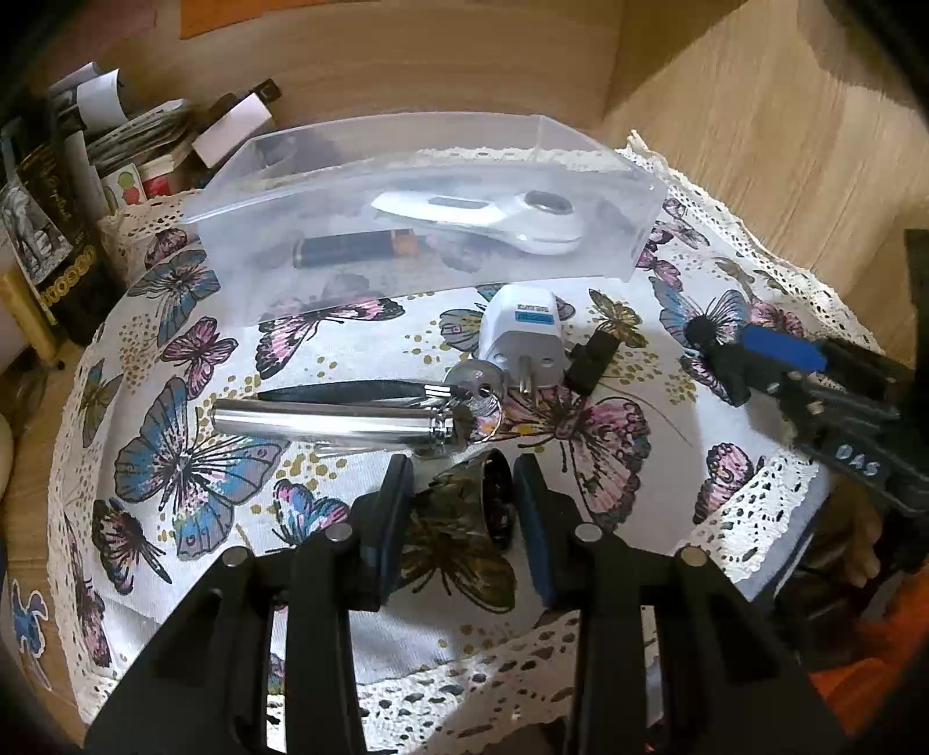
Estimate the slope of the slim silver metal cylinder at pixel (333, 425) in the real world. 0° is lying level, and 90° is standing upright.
3 degrees
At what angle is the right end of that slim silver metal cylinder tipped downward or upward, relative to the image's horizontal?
4 degrees down
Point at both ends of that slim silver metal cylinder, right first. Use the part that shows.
(456, 431) and (212, 414)
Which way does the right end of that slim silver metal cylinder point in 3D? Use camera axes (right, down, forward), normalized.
[1.00, 0.03, 0.01]
